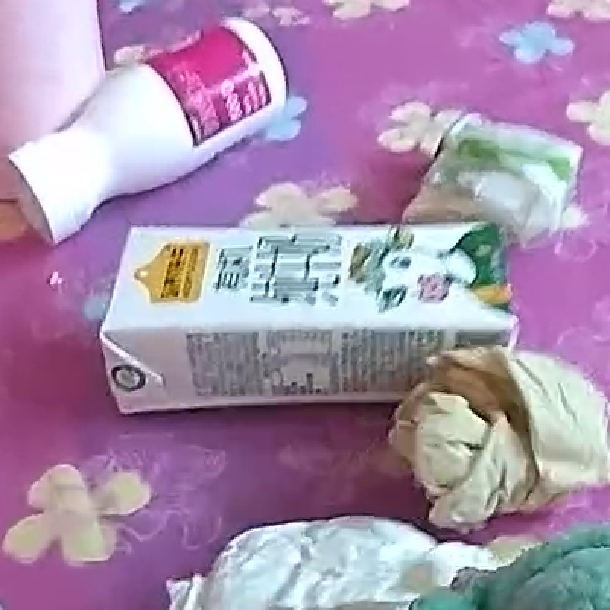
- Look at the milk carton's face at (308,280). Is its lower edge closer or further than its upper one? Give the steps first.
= Normal (right, down, forward): (-0.05, -0.69, -0.72)
Result: Closer.
